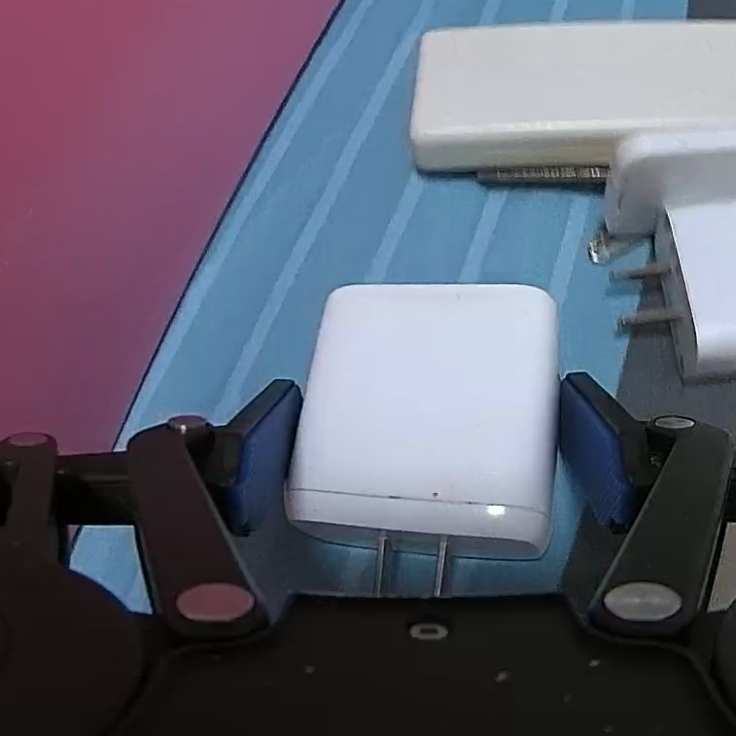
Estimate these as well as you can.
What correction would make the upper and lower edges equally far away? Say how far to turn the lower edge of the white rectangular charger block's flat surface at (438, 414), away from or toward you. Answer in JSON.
{"turn": "away", "degrees": 23}
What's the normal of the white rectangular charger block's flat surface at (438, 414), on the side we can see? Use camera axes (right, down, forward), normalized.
[-0.18, -0.44, -0.88]
